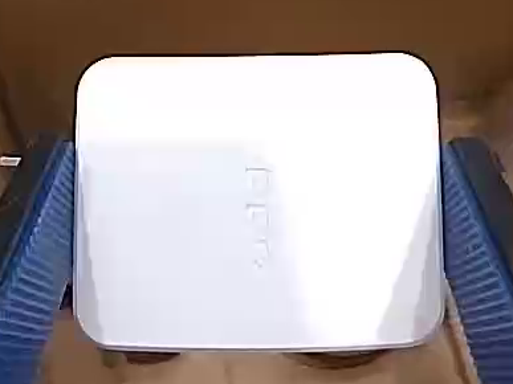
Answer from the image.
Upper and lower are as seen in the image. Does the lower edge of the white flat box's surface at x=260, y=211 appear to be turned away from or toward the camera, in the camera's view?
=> Away.
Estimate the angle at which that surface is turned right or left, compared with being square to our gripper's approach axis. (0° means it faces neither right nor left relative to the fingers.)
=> Left by 1 degree.
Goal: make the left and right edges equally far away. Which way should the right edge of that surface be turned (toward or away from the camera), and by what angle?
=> 0 degrees.
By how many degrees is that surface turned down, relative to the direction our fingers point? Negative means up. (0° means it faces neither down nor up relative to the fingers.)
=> -25
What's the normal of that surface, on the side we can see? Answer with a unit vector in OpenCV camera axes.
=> (0.00, 0.13, -0.99)
